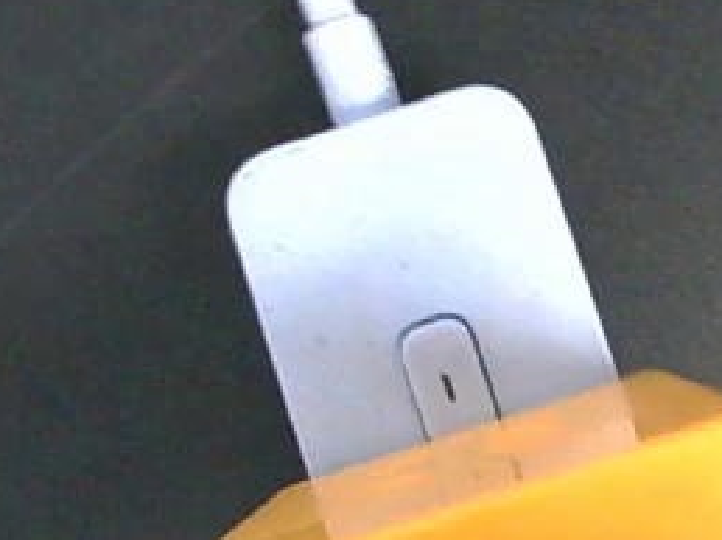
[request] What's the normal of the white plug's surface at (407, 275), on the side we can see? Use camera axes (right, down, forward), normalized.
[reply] x=-0.16, y=-0.07, z=-0.98
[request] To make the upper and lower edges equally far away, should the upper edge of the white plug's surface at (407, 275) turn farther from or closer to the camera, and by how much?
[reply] Turn it 3° closer to the camera
